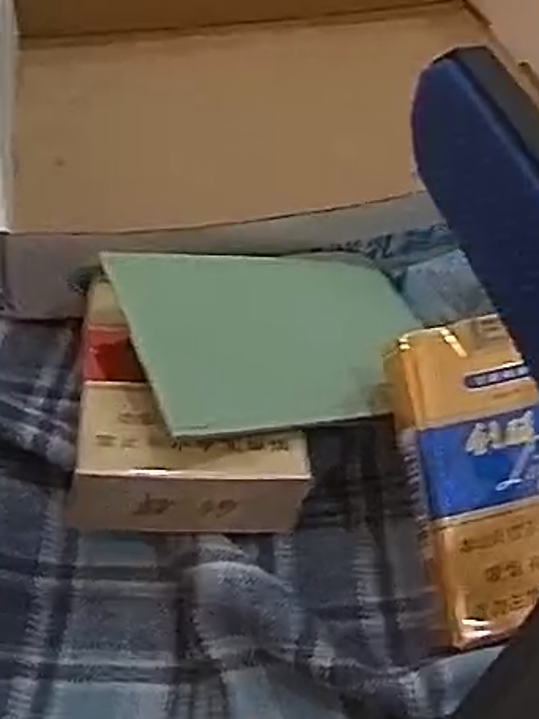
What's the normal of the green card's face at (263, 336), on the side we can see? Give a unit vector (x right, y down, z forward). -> [0.37, -0.67, -0.64]
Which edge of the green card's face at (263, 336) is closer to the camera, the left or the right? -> Left.
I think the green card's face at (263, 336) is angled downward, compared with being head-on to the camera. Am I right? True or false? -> False.
